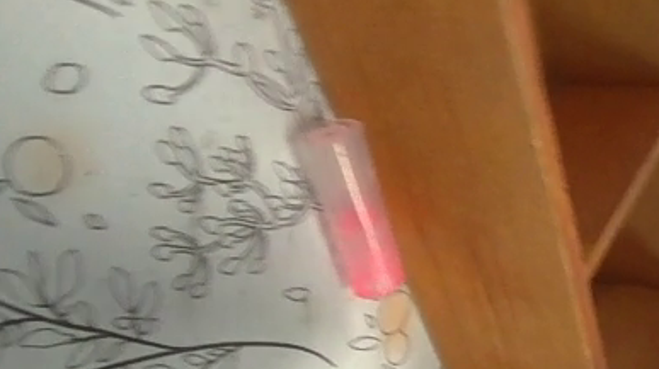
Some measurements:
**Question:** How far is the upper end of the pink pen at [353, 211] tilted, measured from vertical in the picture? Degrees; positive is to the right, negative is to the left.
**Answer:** -18

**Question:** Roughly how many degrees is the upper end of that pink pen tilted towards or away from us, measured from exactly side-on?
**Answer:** 25° towards

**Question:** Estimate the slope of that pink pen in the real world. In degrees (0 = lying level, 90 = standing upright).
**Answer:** 0°

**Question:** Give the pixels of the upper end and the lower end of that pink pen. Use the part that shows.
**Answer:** [324, 121] and [380, 297]

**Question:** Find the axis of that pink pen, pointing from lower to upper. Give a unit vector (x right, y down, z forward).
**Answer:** (-0.28, -0.89, -0.37)

